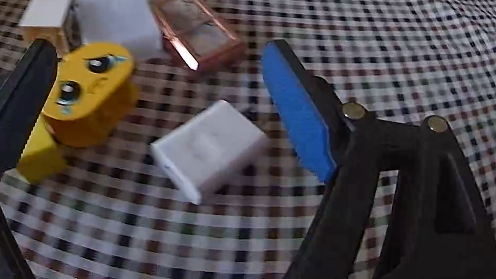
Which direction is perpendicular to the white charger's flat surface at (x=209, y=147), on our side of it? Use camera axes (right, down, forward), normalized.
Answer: [0.16, -0.49, -0.86]
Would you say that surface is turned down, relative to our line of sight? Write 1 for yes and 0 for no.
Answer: 0
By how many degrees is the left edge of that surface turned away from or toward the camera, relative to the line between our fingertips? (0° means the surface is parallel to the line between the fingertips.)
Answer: 2° away
